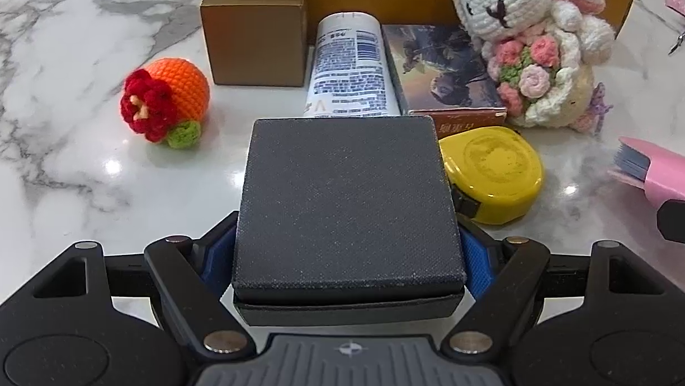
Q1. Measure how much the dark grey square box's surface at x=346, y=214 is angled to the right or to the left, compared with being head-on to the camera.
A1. 1° left

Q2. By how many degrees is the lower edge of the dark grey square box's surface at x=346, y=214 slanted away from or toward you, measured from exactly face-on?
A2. 32° toward

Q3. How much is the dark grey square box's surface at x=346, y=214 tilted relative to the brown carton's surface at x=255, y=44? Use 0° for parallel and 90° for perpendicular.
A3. 88°

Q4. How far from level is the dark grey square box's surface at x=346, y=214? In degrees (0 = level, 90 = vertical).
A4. 3°

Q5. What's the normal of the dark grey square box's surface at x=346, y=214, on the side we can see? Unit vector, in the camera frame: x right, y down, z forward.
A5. x=-0.02, y=-0.58, z=-0.82

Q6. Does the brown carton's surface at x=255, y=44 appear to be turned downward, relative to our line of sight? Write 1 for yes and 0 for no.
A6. 1

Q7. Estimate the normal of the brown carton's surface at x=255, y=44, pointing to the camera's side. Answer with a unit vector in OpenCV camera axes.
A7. x=-0.01, y=0.80, z=-0.60

